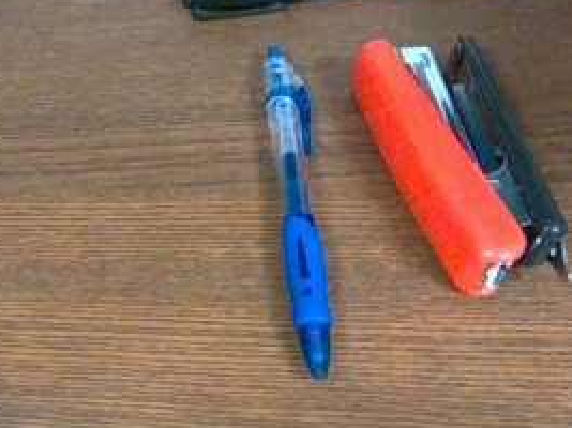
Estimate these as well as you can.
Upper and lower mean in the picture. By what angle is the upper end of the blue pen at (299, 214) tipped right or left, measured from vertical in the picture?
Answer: Left by 7 deg.
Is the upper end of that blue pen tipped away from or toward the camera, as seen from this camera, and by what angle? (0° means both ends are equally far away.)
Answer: Away by 42 deg.
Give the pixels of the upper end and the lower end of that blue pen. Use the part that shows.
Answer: (279, 44) and (318, 380)
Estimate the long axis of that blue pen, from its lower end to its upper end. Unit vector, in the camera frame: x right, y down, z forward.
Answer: (-0.09, -0.77, 0.63)
